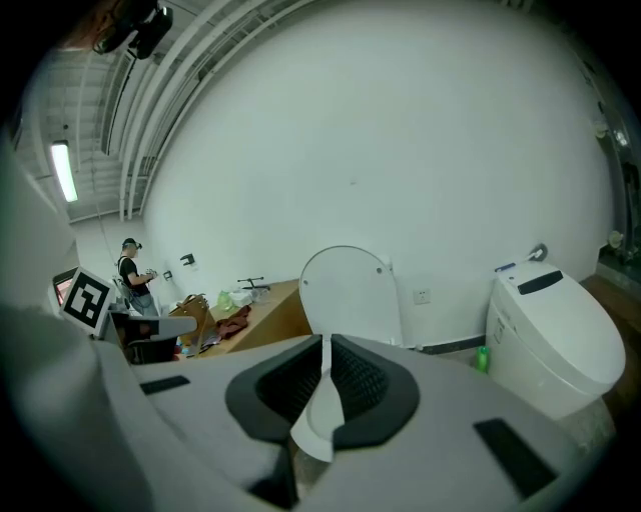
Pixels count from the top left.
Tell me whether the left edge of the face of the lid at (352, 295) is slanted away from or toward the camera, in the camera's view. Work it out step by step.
Normal (right, down, forward): [-0.39, 0.19, -0.90]
Result: Away.

